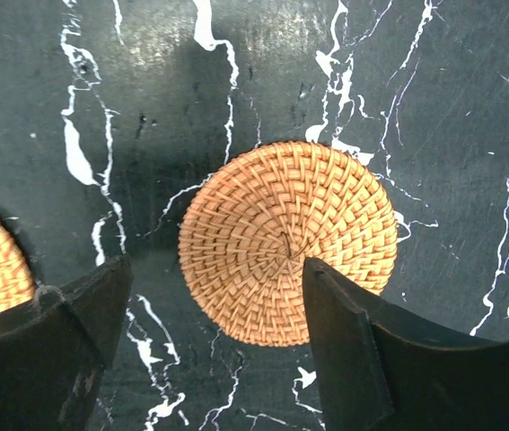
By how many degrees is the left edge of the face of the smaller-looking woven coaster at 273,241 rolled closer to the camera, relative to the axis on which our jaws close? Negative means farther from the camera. 2
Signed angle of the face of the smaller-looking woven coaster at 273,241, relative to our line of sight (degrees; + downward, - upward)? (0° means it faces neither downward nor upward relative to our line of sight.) 23
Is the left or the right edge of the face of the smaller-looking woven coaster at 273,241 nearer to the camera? Left
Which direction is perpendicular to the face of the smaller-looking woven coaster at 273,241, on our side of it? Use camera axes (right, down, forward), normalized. [0.11, 0.33, -0.94]
